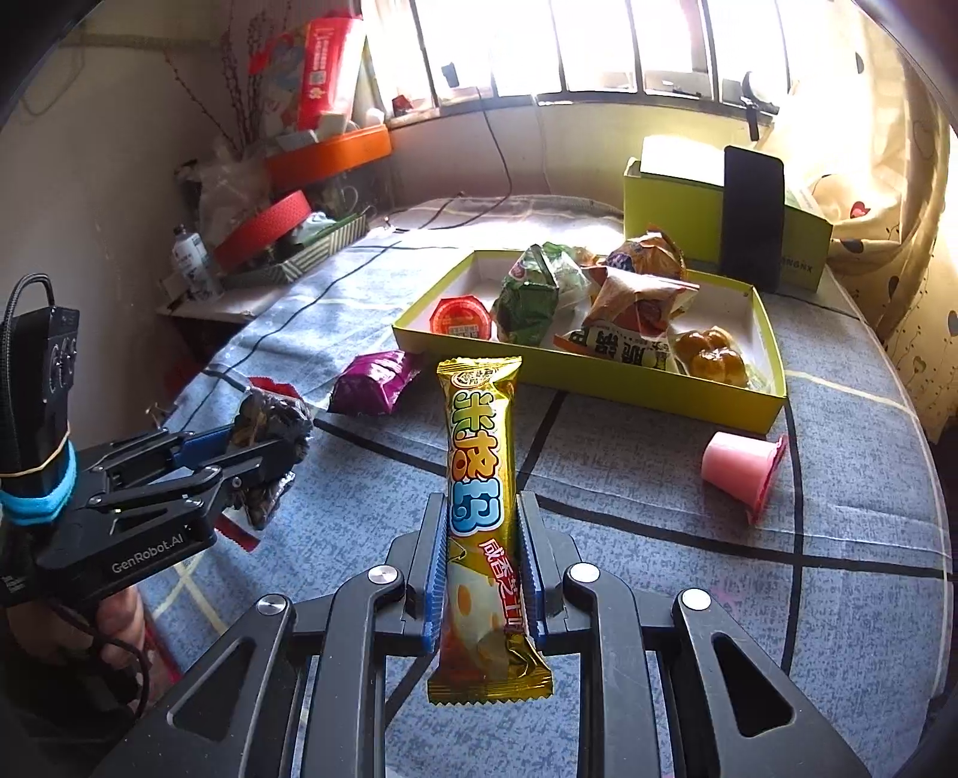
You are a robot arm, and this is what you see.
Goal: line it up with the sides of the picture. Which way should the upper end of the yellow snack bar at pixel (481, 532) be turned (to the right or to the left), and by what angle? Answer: turn it to the right by 2 degrees
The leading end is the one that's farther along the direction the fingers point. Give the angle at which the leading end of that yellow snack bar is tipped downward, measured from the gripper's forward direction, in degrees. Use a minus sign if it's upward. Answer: -37
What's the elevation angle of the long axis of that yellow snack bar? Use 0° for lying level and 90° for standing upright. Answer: 7 degrees
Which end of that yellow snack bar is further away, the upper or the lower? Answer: the upper end
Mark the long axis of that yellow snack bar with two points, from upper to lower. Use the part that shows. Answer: (475, 358) and (488, 703)
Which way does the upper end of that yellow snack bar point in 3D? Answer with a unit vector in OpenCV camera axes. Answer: x=-0.03, y=-0.76, z=0.65
